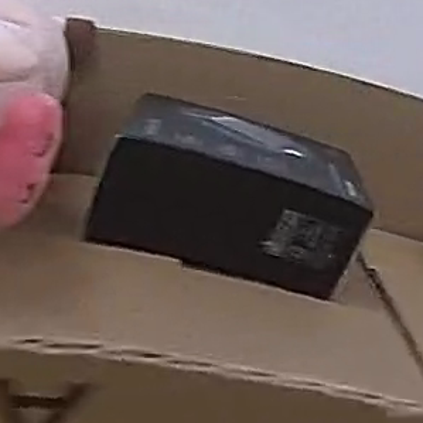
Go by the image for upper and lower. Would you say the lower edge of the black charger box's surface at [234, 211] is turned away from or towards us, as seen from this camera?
away
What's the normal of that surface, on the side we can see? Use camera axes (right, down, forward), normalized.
x=-0.01, y=0.28, z=-0.96
